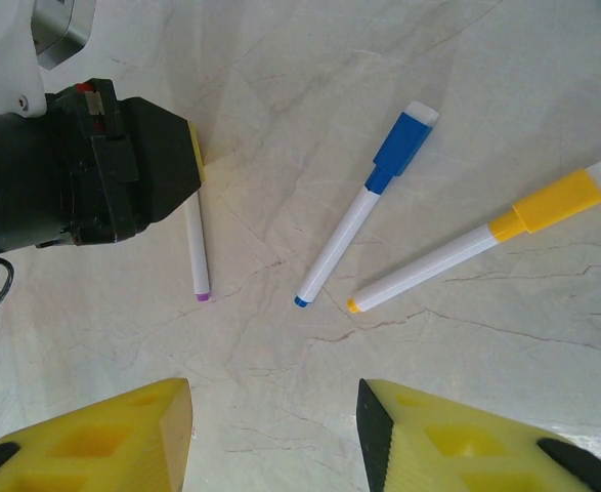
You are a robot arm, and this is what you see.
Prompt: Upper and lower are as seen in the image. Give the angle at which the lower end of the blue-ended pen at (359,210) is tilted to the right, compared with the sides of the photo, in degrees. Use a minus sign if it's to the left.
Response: -33

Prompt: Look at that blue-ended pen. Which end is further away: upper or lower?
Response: the lower end

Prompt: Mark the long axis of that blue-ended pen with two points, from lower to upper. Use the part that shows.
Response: (297,304) and (427,106)

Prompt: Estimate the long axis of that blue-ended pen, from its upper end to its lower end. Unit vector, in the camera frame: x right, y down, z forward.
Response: [-0.45, 0.76, 0.46]

